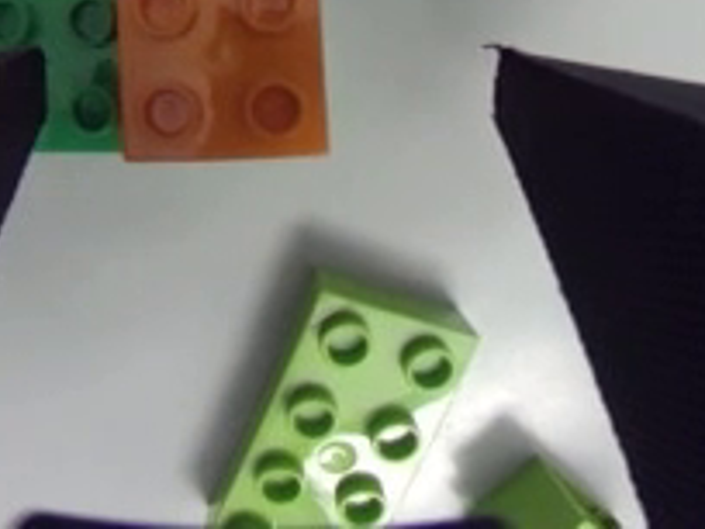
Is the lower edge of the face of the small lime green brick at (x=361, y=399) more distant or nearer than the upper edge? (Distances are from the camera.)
more distant
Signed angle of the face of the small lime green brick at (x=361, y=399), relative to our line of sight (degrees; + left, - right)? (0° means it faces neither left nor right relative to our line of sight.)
-4
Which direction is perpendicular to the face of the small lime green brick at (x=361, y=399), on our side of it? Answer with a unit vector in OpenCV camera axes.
[0.05, 0.20, -0.98]
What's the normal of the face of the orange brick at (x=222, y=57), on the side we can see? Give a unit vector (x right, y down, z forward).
[0.05, 0.22, -0.98]
